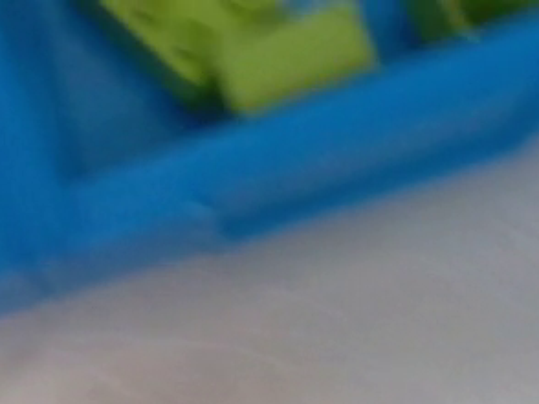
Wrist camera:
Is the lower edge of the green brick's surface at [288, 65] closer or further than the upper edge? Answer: closer
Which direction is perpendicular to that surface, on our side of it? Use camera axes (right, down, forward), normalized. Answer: x=-0.01, y=-0.43, z=-0.90
